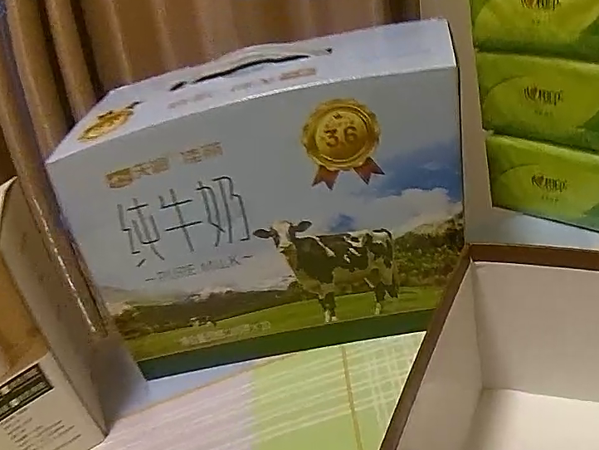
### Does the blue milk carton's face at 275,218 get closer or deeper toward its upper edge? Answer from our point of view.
closer

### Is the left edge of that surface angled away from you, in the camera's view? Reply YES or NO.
YES

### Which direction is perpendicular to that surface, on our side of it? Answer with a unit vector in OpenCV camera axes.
(-0.11, 0.50, -0.86)

